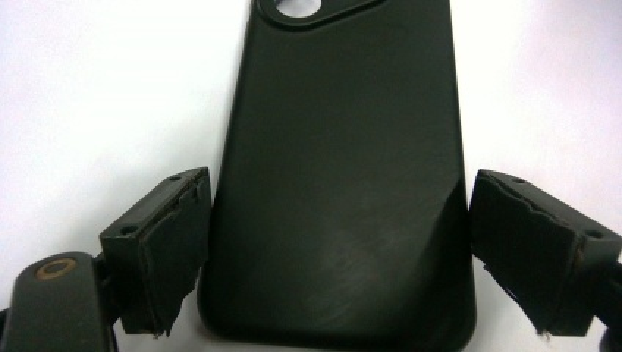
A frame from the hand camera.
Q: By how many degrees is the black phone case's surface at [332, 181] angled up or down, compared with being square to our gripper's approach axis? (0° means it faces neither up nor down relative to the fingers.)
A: 34 degrees up.
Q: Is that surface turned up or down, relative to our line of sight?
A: Up.
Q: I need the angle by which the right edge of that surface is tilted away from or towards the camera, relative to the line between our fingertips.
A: 1 degree away.
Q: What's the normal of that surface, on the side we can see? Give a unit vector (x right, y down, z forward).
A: (0.01, -0.28, -0.96)
